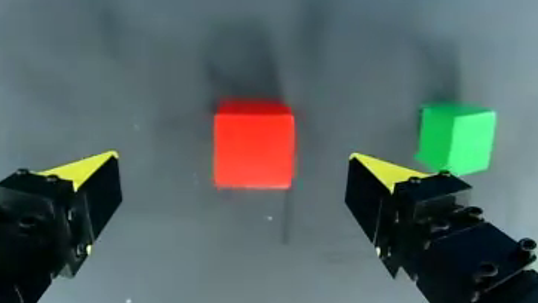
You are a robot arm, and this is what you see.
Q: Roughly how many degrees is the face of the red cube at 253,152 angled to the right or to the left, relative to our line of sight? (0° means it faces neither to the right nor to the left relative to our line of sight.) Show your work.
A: Normal (right, down, forward): (0.05, 0.32, -0.95)
Result: 0 degrees.
